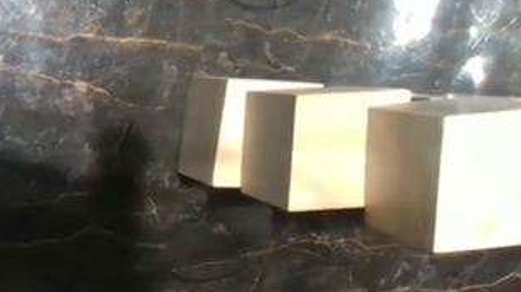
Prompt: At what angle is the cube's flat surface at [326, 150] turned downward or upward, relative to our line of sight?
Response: Down by 8°

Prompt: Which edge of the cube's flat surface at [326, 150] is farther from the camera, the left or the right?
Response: Right

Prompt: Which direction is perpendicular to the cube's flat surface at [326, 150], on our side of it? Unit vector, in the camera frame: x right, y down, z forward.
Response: (0.37, 0.12, -0.92)

